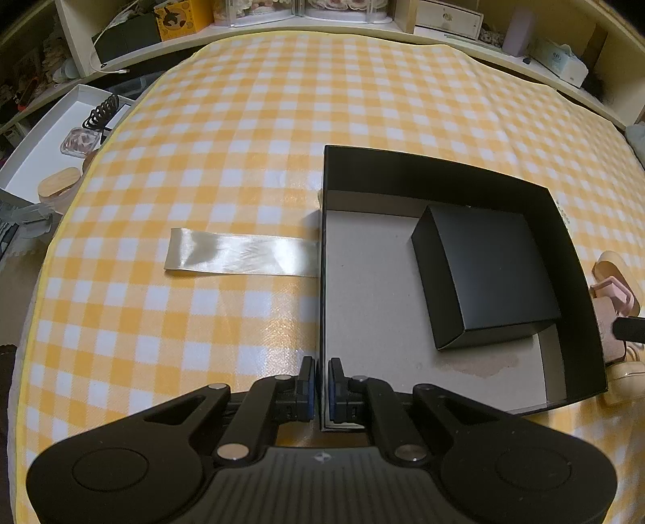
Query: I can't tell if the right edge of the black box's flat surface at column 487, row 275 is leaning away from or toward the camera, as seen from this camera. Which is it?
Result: Away.
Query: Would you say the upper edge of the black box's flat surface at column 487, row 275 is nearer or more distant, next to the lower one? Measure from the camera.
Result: More distant.
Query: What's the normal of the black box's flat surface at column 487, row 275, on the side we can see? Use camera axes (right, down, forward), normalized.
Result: (0.08, -0.48, -0.88)
